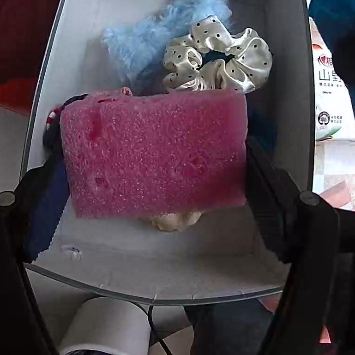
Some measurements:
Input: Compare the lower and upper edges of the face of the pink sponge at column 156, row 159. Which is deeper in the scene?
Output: lower
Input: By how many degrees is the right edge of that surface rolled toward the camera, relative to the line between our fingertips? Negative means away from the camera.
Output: 0
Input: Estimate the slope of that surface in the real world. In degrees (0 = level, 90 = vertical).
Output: 16°
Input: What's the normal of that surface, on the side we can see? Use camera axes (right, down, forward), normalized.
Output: [0.08, 0.35, -0.93]
